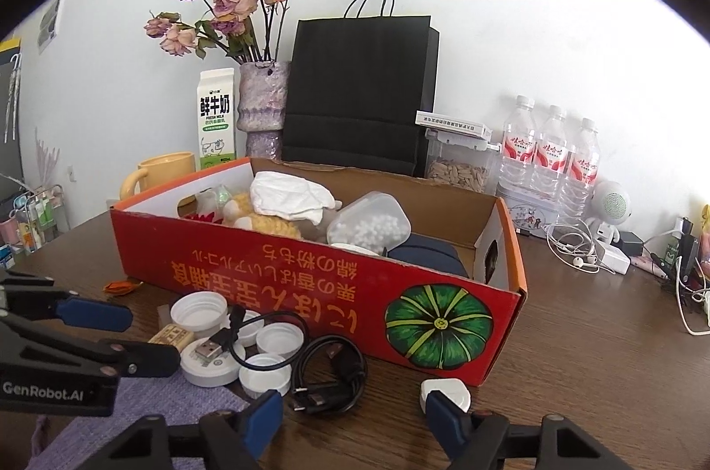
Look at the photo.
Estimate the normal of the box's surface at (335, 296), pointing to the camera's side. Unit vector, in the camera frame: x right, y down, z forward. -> x=-0.34, y=0.37, z=-0.87
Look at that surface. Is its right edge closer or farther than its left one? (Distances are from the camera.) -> Closer.
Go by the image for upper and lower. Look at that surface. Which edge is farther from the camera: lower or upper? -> The lower edge.
